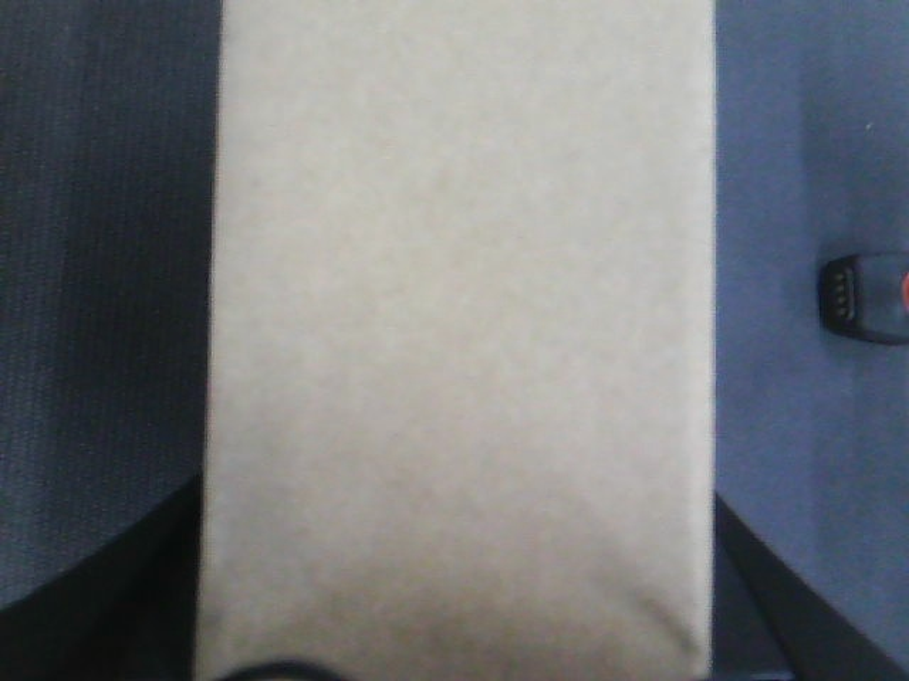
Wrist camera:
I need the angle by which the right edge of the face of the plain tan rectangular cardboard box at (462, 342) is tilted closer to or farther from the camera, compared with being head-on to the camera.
0 degrees
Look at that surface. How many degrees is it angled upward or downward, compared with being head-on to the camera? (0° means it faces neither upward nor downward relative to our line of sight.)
3 degrees upward
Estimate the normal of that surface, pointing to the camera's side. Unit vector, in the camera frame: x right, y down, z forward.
[-0.01, -0.05, -1.00]
